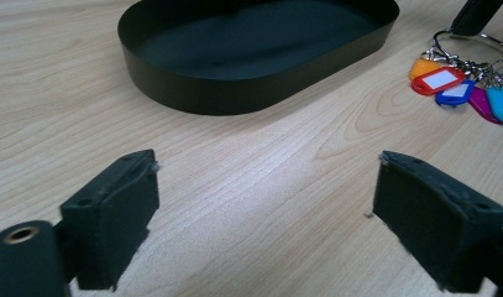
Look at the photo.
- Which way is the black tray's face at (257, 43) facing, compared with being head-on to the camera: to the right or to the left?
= Right.
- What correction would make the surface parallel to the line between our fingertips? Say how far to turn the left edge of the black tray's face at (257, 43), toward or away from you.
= Turn it 6 deg away from me.
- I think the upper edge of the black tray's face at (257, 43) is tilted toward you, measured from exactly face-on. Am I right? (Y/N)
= N
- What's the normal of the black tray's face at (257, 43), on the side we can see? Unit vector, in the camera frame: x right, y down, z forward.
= x=0.13, y=-0.63, z=-0.76
